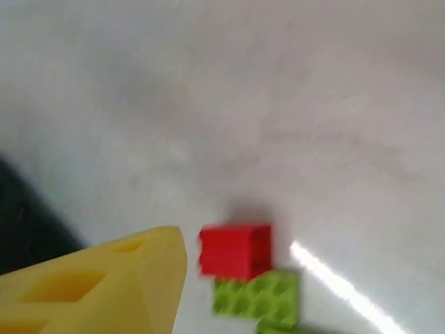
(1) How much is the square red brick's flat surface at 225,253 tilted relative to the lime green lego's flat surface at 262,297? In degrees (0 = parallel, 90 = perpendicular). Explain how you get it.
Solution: Normal (right, down, forward): [-0.58, 0.01, -0.82]
Other normal: [-0.56, 0.03, -0.83]
Result: 1°
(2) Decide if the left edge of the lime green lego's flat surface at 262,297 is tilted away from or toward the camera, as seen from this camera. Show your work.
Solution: Normal (right, down, forward): [-0.56, 0.03, -0.83]
Result: away
